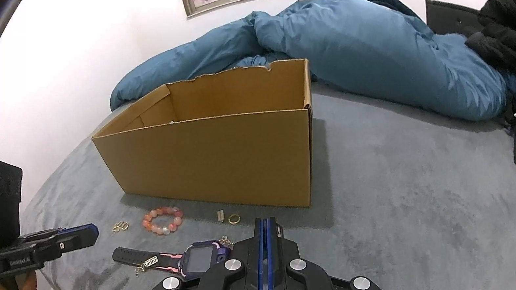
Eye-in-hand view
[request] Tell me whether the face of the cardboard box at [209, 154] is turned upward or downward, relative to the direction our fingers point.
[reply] down
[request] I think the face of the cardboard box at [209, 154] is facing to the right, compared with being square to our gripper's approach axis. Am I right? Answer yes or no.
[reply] no
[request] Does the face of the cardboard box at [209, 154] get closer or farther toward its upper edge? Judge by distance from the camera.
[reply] closer
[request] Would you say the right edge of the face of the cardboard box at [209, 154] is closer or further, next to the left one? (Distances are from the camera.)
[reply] closer
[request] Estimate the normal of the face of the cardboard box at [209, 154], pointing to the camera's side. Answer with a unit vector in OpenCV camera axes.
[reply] x=-0.21, y=0.58, z=-0.79
